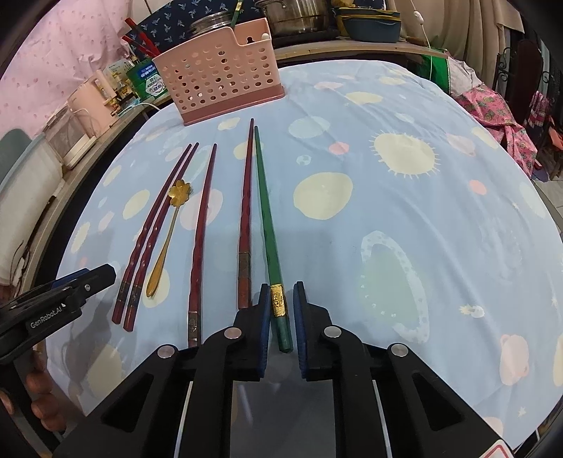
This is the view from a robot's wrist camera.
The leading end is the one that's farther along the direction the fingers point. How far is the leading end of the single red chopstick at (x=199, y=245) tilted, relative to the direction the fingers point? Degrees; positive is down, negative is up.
-40

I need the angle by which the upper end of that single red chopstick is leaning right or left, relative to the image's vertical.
right by 6 degrees

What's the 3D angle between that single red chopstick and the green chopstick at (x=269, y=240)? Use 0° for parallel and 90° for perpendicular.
2 degrees

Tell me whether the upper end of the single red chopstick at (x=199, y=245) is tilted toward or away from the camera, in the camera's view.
away from the camera

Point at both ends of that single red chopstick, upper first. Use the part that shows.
(x=215, y=143) and (x=194, y=347)

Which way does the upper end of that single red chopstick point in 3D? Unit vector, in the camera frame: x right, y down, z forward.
x=-0.12, y=-0.79, z=0.60

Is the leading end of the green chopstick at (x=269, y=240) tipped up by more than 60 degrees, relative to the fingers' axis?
no

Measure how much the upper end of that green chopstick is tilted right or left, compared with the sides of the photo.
left by 8 degrees

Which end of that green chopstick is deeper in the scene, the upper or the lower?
the upper end

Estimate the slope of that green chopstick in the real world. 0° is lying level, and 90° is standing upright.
0 degrees

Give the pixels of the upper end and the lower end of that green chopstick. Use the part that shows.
(x=255, y=126) and (x=287, y=353)

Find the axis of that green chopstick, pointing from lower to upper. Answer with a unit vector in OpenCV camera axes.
x=-0.14, y=-0.79, z=0.60

